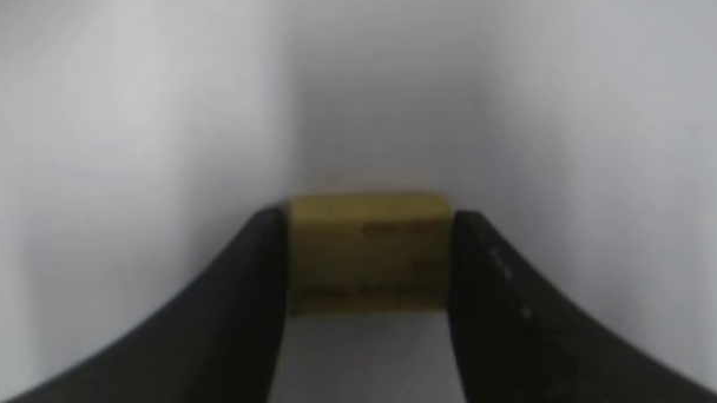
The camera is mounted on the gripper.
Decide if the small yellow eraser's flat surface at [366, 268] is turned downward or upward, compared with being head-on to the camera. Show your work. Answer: Normal (right, down, forward): [0.07, 0.23, -0.97]
Result: Down
